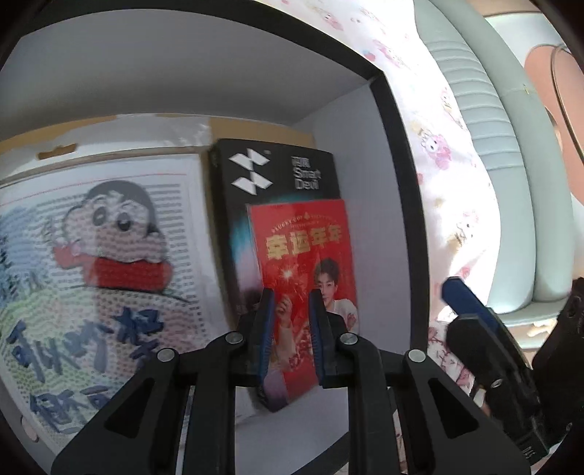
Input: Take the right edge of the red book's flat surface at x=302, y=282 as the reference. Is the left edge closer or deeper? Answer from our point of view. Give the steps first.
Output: Normal (right, down, forward): [0.65, -0.05, -0.76]
Result: Closer.
